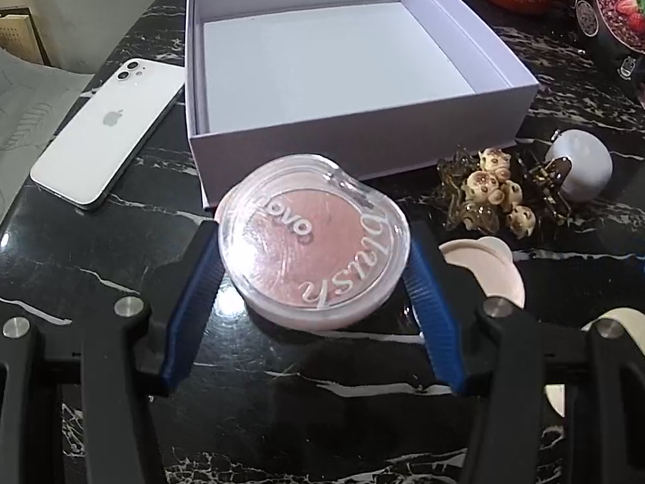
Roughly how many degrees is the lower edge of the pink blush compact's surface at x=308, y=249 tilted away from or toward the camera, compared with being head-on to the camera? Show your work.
Normal (right, down, forward): x=0.04, y=-0.43, z=-0.90
Result: 24° toward.
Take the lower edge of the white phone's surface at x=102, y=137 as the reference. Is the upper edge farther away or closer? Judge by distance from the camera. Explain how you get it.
Normal (right, down, forward): x=0.06, y=-0.46, z=-0.88
Result: Farther away.
